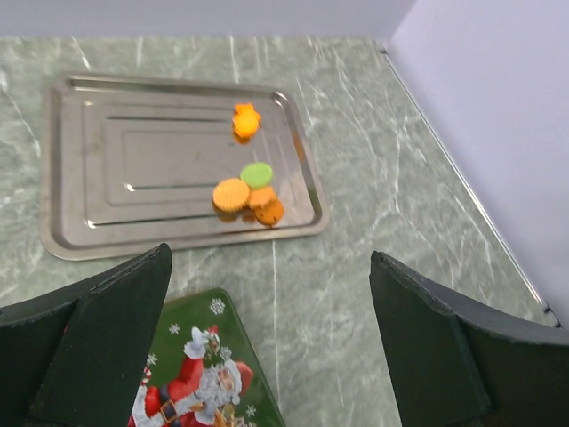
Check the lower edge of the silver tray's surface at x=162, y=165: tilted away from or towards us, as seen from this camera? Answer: towards us
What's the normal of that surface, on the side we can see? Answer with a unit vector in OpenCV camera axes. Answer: x=0.35, y=-0.43, z=-0.84
